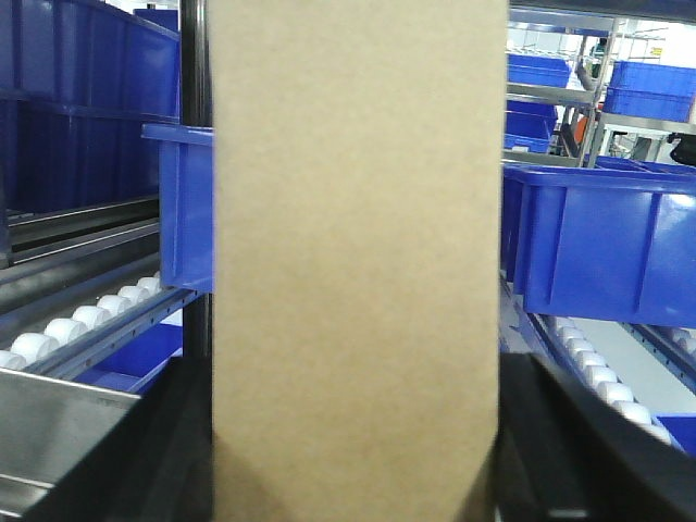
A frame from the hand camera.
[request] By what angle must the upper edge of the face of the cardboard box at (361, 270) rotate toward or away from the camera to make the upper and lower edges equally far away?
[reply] Turn it 7 degrees away from the camera.
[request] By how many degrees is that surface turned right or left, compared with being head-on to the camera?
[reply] 1 degree right.
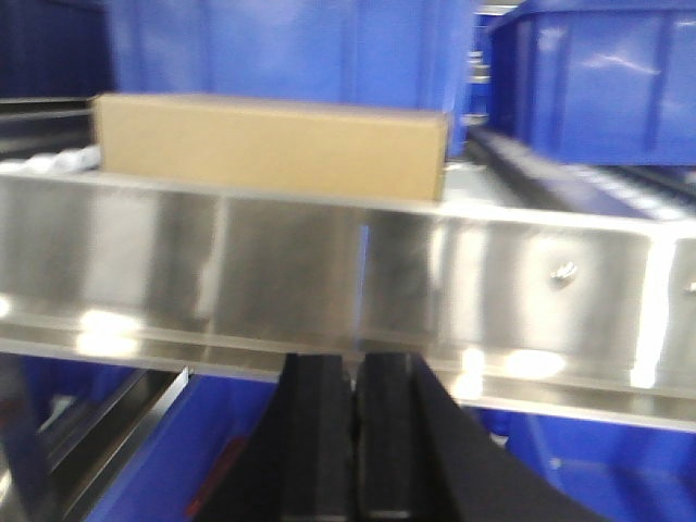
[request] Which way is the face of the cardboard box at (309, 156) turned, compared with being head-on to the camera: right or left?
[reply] Left.
